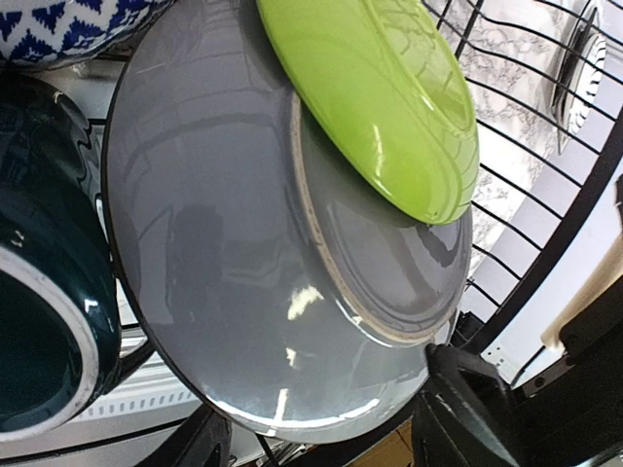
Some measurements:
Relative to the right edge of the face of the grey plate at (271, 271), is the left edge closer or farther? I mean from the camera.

closer

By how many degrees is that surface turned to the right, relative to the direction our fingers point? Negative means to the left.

33

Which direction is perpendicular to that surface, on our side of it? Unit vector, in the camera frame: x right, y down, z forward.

x=0.48, y=0.01, z=-0.87

